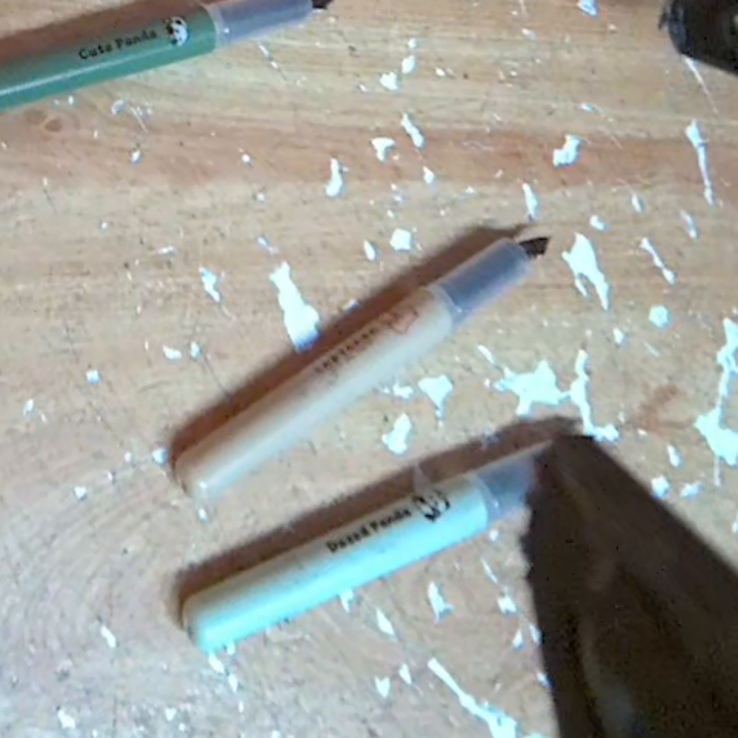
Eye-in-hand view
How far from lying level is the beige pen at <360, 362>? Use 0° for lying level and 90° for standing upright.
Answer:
0°.
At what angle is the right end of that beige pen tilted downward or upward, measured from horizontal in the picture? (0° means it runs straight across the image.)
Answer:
35° up.
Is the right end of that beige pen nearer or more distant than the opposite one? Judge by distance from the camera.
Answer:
More distant.
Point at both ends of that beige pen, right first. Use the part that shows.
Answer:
<542, 234> and <181, 488>
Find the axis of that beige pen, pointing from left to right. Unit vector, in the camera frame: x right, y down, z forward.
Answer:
x=0.72, y=-0.49, z=0.49
